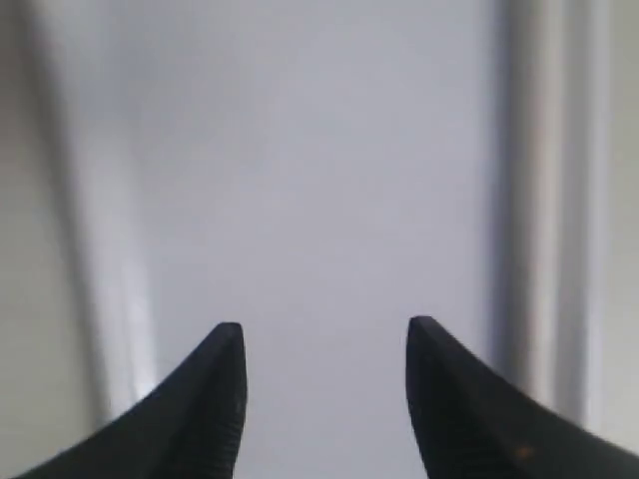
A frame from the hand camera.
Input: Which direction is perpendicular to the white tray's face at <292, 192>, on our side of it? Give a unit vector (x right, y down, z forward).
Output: x=0.02, y=0.21, z=-0.98
